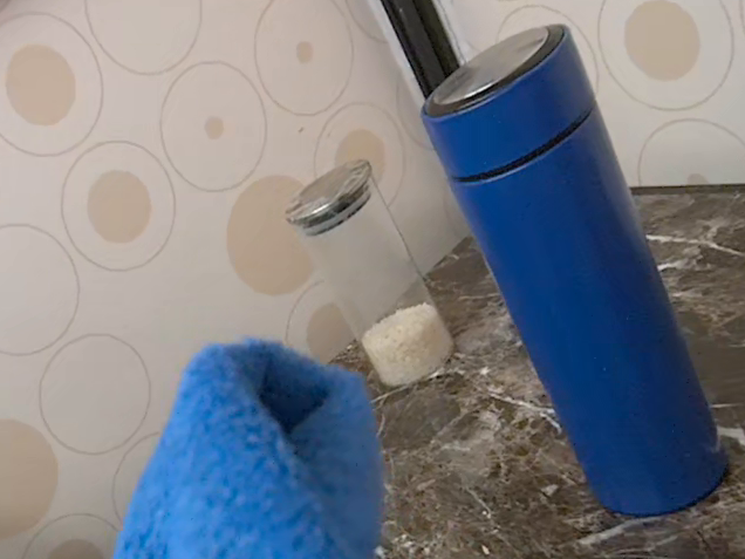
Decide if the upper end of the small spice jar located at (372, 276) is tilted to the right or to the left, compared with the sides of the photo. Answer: Left
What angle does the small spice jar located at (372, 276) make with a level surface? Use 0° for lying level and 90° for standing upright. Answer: 87°
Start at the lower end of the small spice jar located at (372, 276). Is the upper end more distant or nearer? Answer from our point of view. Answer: Nearer
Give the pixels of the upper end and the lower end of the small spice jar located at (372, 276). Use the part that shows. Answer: (320, 176) and (425, 376)
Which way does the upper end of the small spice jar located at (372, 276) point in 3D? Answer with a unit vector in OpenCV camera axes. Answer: [-0.45, -0.78, -0.43]
